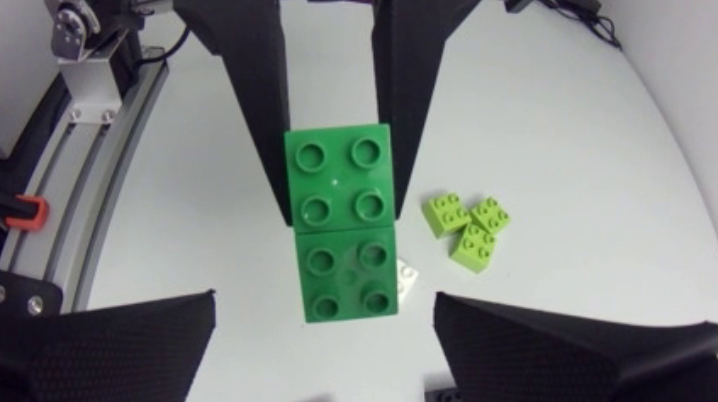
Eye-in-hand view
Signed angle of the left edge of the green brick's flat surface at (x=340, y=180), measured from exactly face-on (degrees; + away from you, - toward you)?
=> -4
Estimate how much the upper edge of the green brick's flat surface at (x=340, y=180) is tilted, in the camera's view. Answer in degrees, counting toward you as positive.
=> 5
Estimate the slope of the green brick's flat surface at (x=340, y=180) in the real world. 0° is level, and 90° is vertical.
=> 40 degrees
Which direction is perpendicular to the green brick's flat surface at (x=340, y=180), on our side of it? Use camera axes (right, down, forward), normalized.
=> x=0.12, y=0.13, z=-0.98
